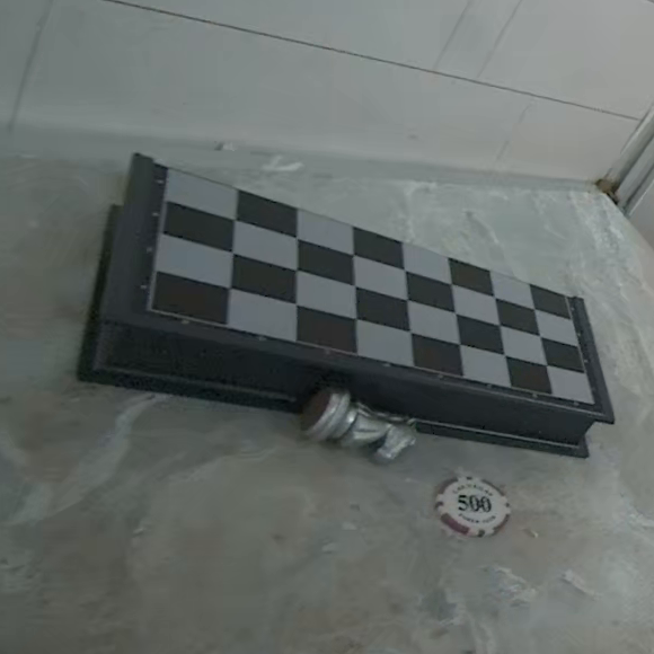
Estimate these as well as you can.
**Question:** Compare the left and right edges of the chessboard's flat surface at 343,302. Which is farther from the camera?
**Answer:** right

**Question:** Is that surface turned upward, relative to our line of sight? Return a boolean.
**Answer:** true

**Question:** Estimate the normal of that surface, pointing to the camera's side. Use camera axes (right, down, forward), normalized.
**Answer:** (0.34, -0.68, -0.65)

